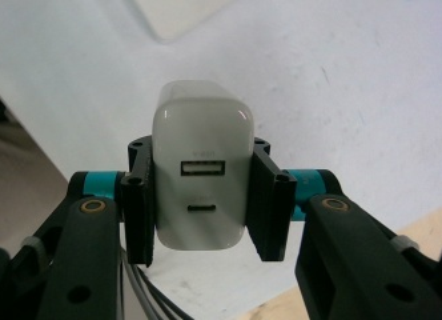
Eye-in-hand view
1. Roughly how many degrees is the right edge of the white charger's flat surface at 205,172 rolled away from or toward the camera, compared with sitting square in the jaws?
0°
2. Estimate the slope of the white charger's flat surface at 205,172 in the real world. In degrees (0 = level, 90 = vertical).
3°
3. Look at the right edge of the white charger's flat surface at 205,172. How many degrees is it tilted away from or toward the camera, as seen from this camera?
8° away
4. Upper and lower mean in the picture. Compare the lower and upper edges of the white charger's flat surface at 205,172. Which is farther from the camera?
Lower
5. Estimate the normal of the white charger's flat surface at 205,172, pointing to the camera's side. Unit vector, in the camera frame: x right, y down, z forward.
(0.18, 0.31, -0.94)
